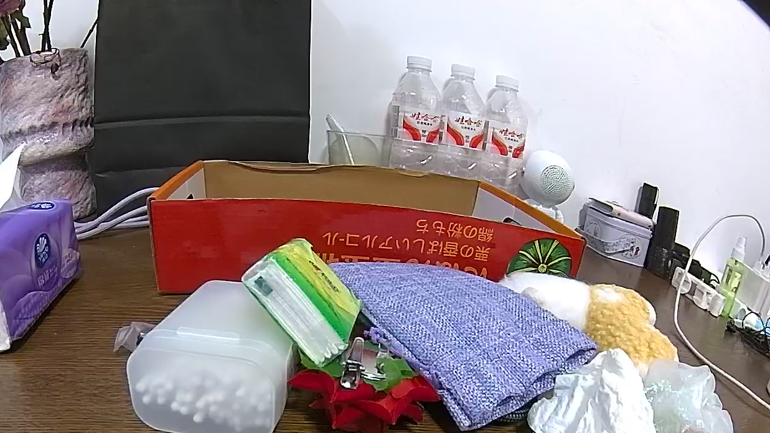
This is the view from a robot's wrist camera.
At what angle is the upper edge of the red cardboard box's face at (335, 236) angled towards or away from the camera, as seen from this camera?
towards the camera by 19°
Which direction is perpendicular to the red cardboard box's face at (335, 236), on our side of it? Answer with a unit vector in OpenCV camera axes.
(0.20, 0.29, -0.94)
